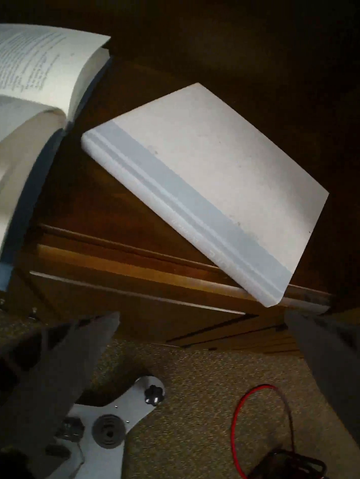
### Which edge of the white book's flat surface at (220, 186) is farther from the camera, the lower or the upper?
the upper edge

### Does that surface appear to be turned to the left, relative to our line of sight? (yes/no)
no

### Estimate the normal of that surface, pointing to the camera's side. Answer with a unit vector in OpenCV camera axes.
x=0.28, y=-0.42, z=-0.86

